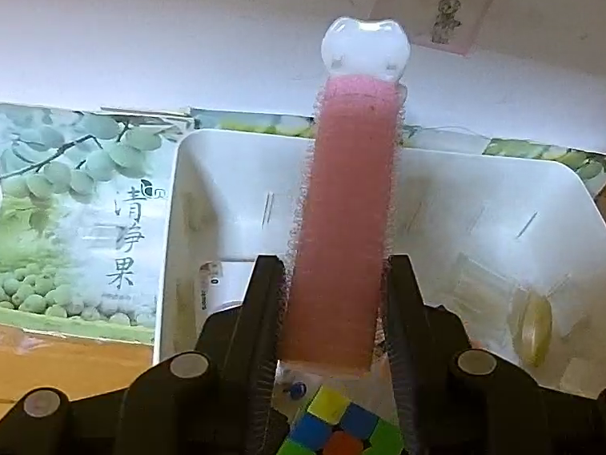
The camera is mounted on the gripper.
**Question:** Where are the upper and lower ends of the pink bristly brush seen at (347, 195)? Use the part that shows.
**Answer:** (373, 18) and (319, 370)

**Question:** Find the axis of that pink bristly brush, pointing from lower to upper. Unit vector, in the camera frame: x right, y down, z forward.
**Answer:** (0.18, -0.85, 0.50)

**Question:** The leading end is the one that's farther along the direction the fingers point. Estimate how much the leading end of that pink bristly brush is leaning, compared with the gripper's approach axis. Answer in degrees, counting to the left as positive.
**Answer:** -11

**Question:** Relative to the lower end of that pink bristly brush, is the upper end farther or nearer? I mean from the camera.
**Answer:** farther

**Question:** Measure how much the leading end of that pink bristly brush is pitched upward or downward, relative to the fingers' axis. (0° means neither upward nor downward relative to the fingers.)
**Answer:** 34 degrees upward

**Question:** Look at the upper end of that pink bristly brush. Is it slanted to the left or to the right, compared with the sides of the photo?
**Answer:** to the right

